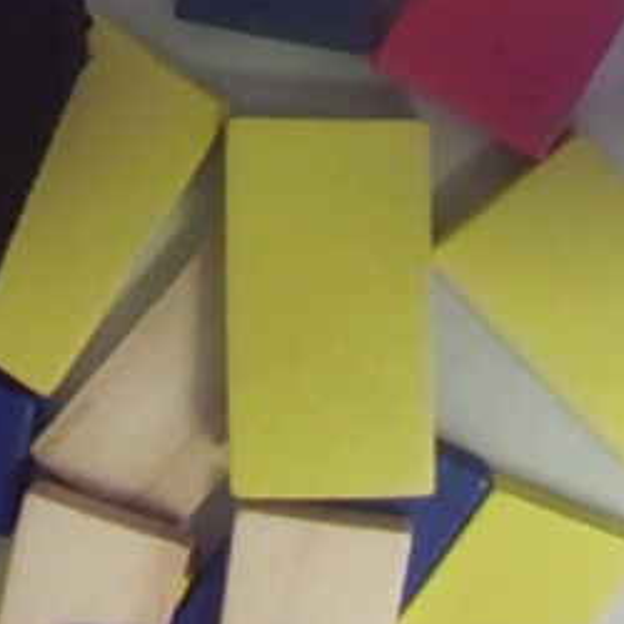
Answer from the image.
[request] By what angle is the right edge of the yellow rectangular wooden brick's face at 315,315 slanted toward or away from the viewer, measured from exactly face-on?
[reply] toward by 2 degrees
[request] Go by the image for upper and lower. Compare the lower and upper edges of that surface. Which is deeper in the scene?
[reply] lower
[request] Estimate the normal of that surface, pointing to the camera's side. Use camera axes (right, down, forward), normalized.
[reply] [-0.04, 0.18, -0.98]
